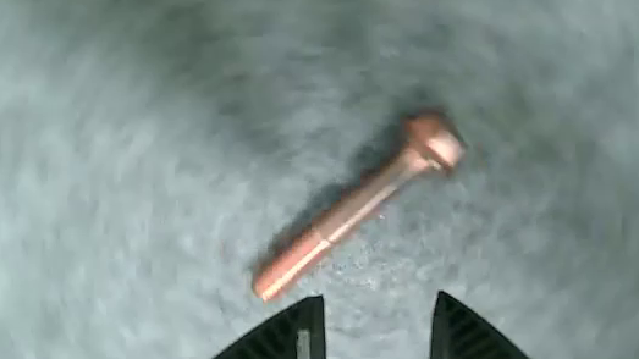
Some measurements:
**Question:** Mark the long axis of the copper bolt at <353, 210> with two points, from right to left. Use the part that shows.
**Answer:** <450, 125> and <256, 294>

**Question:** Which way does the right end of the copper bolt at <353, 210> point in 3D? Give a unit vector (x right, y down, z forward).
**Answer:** (0.73, -0.65, -0.21)

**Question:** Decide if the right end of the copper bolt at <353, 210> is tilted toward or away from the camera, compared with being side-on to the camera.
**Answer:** toward

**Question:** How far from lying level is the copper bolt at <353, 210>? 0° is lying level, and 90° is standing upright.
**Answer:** 2°

